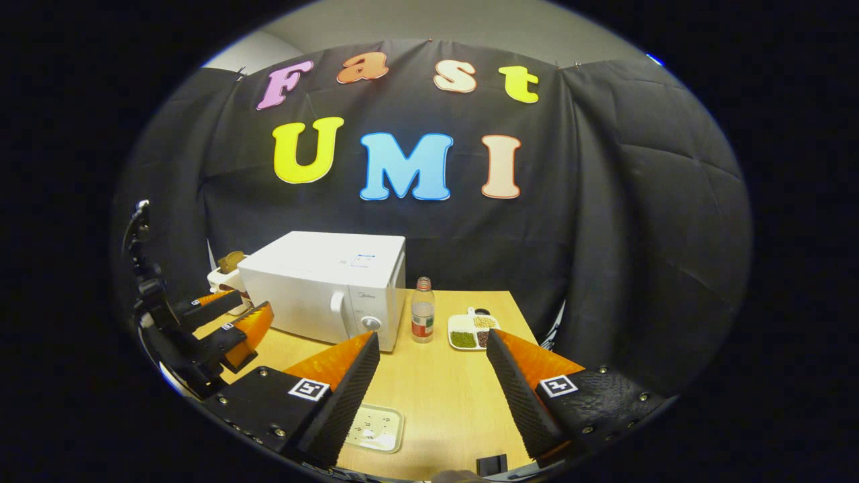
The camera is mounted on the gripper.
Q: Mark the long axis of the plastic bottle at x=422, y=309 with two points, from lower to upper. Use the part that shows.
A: x=421, y=342 and x=423, y=277
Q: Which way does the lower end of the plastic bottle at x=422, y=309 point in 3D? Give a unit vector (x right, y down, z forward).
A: [-0.04, 0.98, 0.19]
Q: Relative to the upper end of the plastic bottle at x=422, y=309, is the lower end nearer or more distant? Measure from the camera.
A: More distant
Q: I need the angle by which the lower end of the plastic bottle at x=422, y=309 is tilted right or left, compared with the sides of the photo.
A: 2 degrees left
